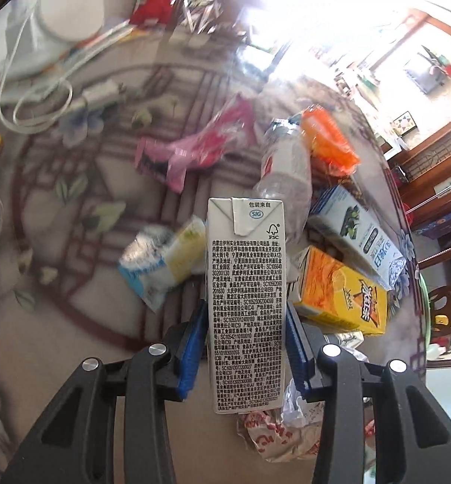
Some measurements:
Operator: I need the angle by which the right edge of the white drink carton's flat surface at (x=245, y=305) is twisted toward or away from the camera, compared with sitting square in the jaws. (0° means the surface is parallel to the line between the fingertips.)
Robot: 9° away
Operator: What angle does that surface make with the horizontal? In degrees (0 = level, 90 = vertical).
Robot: 20°
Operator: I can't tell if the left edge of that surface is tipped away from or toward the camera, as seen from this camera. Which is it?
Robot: Toward
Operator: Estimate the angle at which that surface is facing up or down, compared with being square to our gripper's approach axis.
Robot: 22° up
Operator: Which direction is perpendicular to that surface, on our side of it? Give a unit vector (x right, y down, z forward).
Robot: [0.09, -0.15, -0.99]
